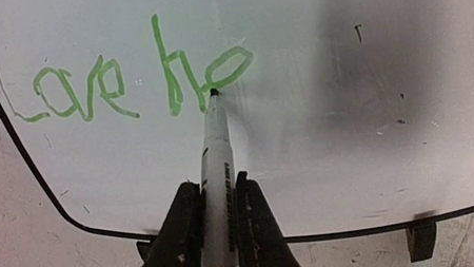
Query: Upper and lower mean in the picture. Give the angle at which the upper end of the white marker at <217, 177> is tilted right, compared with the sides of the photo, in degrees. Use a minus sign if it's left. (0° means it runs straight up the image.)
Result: -3
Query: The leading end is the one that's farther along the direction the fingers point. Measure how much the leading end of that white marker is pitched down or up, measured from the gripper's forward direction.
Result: down by 16°
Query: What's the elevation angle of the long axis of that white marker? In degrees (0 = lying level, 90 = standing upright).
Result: 42°
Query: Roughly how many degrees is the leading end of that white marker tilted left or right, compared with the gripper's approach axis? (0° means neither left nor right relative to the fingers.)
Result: left by 1°
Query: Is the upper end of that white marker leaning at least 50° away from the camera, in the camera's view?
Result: yes
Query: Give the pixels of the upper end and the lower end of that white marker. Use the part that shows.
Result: <213, 89> and <222, 266>
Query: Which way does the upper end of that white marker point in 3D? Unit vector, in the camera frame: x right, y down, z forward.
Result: x=-0.08, y=-0.48, z=0.88
